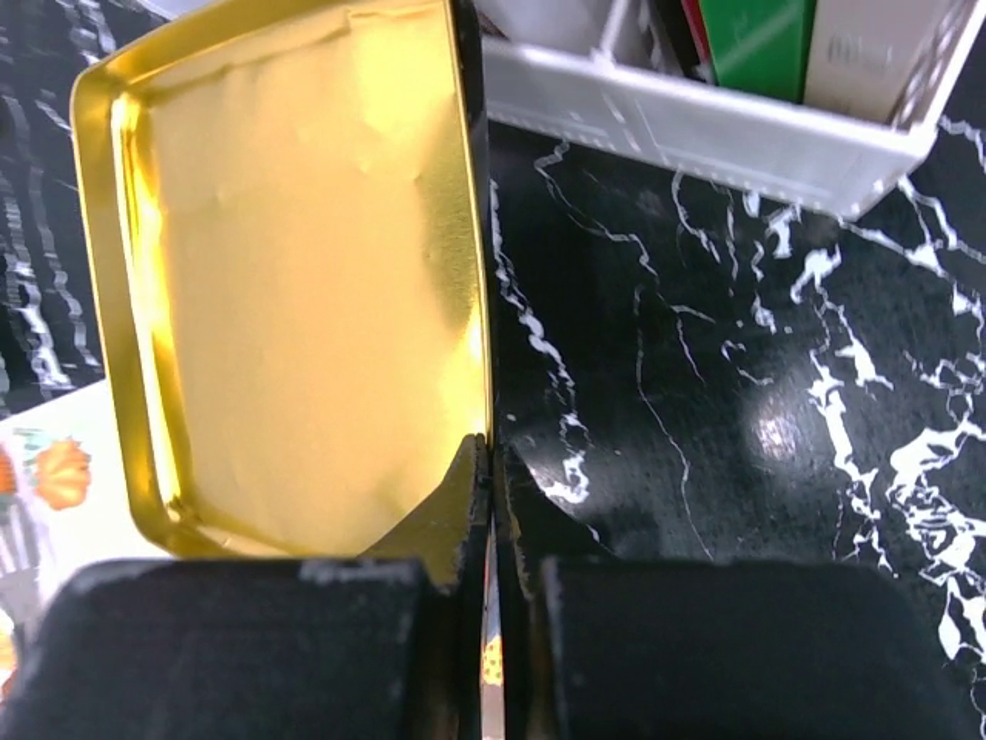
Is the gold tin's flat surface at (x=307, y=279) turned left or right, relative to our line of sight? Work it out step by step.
Normal (right, down, forward): x=-0.50, y=0.14, z=-0.86
Result: Left
